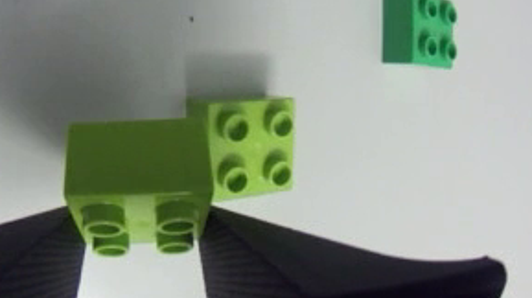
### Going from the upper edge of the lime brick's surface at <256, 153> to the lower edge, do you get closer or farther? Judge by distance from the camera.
Farther

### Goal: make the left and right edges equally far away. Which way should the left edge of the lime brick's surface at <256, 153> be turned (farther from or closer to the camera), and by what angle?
Turn it farther from the camera by 27 deg

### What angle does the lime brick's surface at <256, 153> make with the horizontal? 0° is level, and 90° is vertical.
2 deg

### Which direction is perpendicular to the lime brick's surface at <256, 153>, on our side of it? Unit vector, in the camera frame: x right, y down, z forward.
(0.47, 0.19, -0.86)

